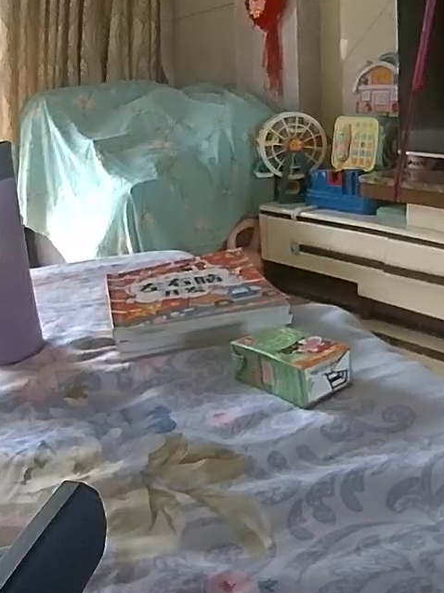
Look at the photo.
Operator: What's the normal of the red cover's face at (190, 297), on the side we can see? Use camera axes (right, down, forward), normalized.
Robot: x=-0.06, y=-0.93, z=-0.35
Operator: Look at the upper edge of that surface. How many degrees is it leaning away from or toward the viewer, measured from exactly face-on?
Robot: away by 69 deg
